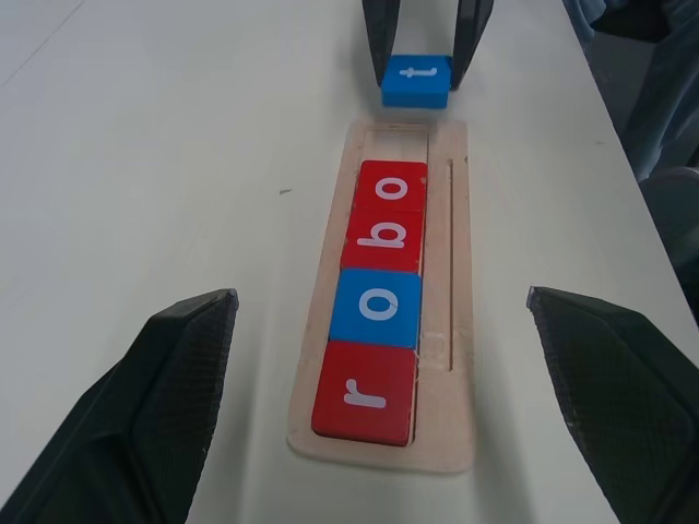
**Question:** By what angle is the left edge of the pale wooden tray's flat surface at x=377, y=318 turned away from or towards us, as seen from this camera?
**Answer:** Away by 3°

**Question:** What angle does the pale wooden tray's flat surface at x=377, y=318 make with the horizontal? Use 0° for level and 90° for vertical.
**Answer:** 1°

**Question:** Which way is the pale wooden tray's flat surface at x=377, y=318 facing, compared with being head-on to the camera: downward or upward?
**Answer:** Up

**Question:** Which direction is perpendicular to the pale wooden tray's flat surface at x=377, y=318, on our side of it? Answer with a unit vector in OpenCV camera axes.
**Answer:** [-0.10, -0.59, -0.80]

